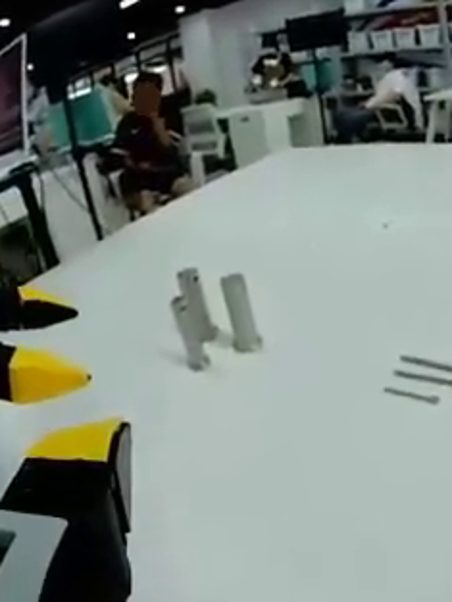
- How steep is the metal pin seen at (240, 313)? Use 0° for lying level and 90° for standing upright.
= 89 degrees
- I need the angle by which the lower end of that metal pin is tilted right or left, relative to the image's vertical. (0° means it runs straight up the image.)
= 13 degrees right
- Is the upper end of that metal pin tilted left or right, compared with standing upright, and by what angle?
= 1 degree right
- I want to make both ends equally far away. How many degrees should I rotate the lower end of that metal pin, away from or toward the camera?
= turn it 30 degrees toward the camera
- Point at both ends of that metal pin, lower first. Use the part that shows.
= (249, 352) and (231, 274)
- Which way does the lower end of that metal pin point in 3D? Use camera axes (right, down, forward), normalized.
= (0.21, 0.86, 0.46)
